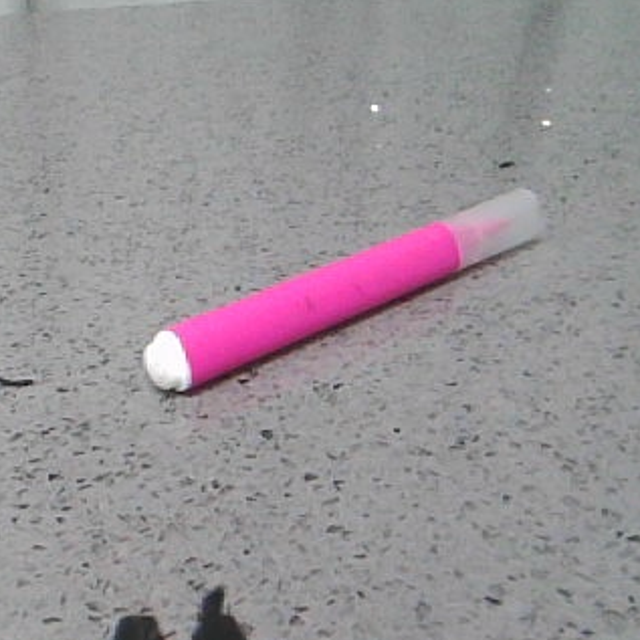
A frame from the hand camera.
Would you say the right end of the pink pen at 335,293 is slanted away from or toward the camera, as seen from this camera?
Away.
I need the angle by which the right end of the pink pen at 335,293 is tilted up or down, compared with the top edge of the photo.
23 degrees up.
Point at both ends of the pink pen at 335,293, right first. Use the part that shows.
540,207 and 148,372
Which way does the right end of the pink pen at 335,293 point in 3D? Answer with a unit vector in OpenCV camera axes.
x=0.73, y=-0.32, z=0.61
